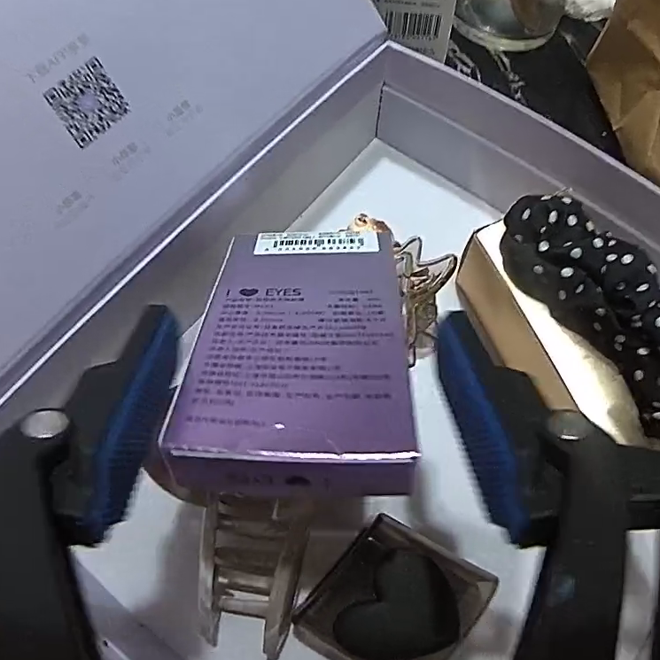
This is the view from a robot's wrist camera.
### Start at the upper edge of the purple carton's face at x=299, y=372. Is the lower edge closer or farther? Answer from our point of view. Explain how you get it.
Normal (right, down, forward): (-0.03, -0.75, -0.66)
Result: Closer.

